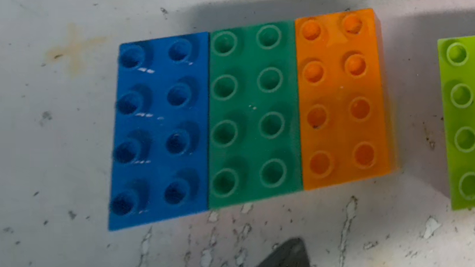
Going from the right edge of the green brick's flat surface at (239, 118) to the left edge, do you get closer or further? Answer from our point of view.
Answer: Further.
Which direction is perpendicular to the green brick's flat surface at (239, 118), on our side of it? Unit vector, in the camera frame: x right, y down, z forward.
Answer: (-0.44, -0.09, -0.89)
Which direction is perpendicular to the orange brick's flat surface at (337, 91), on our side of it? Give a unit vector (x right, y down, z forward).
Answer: (-0.47, -0.06, -0.88)
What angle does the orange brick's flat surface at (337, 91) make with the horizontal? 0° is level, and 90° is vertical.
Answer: 2 degrees.
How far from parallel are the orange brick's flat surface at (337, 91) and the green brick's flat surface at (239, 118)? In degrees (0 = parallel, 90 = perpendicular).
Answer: 2 degrees.
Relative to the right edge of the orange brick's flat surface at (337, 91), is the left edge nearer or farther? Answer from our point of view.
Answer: Farther.
